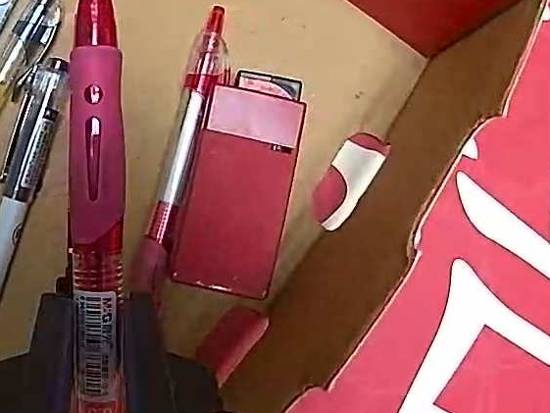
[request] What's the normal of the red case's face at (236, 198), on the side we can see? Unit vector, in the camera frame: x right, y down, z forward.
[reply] [0.15, 0.02, -0.99]
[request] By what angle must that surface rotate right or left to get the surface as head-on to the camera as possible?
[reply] Turn it left by 5 deg
